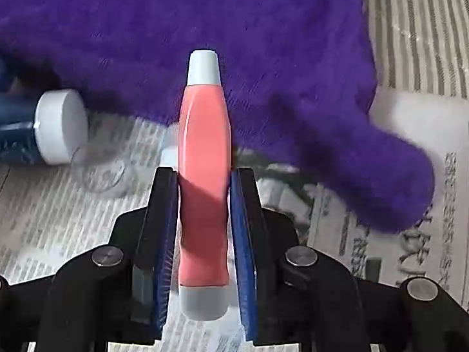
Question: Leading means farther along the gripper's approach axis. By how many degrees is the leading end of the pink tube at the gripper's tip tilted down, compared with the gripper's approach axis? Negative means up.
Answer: -53

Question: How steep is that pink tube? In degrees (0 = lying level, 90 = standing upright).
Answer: 10°.

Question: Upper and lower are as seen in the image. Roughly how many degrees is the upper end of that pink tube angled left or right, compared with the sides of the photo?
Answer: 0°.

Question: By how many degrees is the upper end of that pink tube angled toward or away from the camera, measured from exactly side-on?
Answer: 8° away from the camera.

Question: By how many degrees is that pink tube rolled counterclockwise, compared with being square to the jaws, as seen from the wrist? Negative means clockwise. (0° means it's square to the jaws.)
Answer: 0

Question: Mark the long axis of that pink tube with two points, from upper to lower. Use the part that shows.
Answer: (204, 50) and (203, 320)

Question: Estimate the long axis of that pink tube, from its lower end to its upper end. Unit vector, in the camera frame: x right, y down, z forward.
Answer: (-0.02, -0.99, 0.15)

